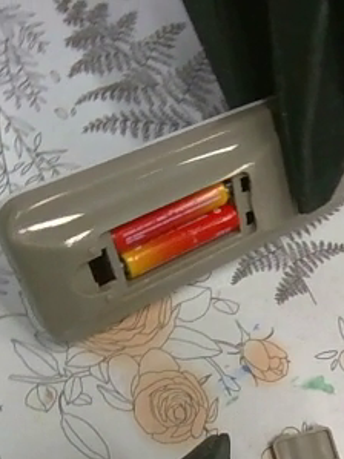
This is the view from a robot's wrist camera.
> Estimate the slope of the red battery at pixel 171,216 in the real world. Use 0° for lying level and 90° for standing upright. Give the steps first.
Ends: left 113,243; right 229,190
Axis, right to left (right, down, forward): x=-0.85, y=0.41, z=-0.34
Up: x=0.18, y=-0.50, z=-0.85
Result: 4 degrees
